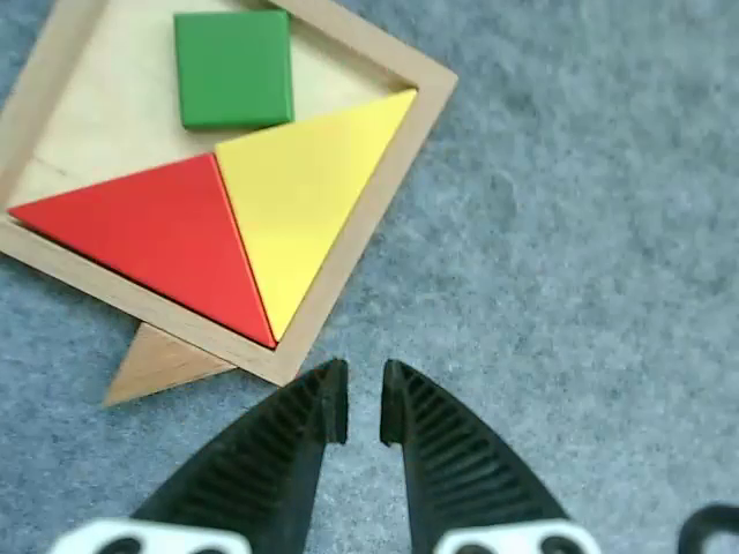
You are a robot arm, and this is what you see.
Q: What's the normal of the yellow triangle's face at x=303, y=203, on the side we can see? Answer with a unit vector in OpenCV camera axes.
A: [0.06, 0.11, -0.99]
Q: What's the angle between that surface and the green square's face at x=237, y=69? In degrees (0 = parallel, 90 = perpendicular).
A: 1 deg
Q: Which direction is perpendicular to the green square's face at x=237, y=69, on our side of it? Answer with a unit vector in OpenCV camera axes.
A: [0.06, 0.10, -0.99]
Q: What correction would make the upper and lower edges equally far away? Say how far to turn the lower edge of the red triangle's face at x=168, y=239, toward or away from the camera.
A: Turn it toward the camera by 2 deg
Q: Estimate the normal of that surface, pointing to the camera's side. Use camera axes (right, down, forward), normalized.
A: [0.05, 0.10, -0.99]
